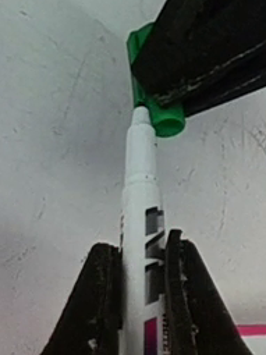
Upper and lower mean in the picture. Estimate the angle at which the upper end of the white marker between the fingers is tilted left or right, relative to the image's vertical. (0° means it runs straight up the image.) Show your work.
Ends: upper column 141, row 107; lower column 142, row 354
Result: 0 deg.
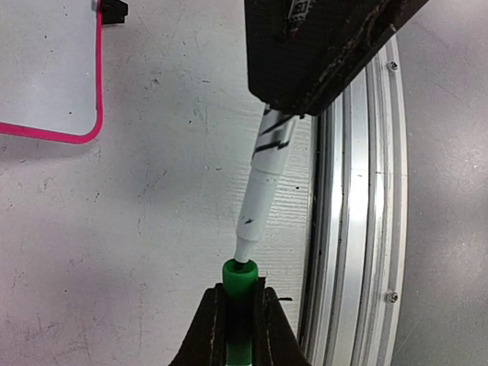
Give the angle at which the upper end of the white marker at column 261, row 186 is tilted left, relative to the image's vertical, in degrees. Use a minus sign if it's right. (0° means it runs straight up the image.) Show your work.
Ends: upper column 281, row 109; lower column 240, row 262
Result: -15
